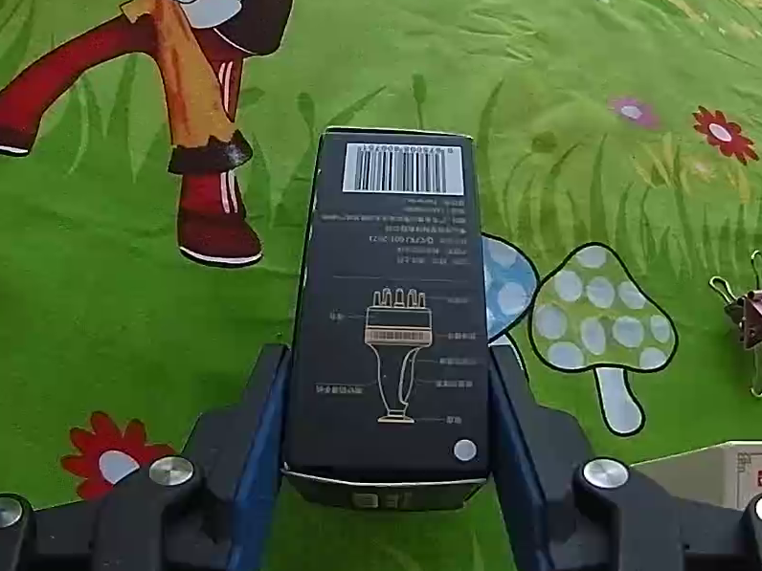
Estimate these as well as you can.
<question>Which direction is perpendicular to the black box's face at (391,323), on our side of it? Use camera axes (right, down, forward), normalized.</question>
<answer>[0.02, -0.46, -0.89]</answer>
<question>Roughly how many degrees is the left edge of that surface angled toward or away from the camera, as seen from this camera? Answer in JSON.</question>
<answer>{"direction": "toward", "degrees": 2}</answer>
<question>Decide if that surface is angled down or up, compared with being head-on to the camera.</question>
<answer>Up</answer>
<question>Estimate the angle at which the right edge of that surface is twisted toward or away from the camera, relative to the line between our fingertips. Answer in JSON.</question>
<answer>{"direction": "away", "degrees": 1}</answer>
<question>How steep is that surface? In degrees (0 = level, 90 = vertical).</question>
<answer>9 deg</answer>
